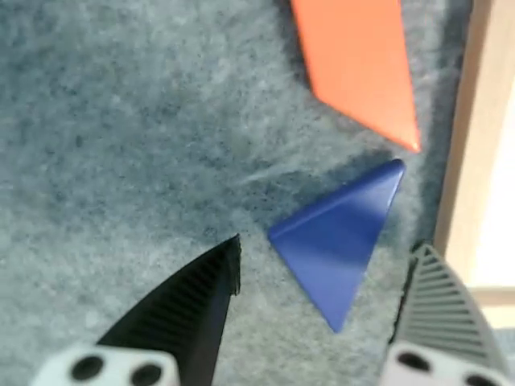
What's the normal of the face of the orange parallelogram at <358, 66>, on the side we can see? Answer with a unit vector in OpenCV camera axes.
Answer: x=-0.04, y=0.37, z=-0.93
